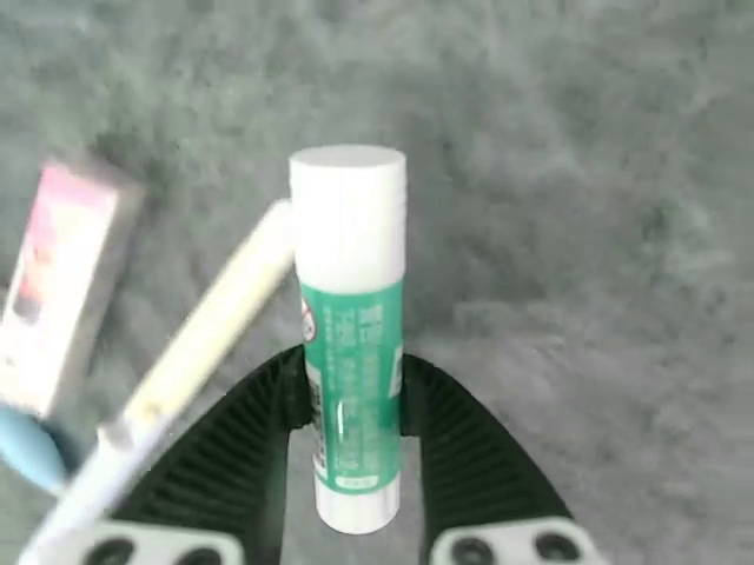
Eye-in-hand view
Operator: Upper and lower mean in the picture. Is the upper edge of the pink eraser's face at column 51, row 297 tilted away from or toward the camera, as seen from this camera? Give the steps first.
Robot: Normal (right, down, forward): [-0.02, 0.33, -0.94]
Result: toward the camera
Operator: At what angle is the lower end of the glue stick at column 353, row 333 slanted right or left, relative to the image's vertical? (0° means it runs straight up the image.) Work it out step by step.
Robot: Ends: lower column 361, row 534; upper column 345, row 146
Result: 2° right
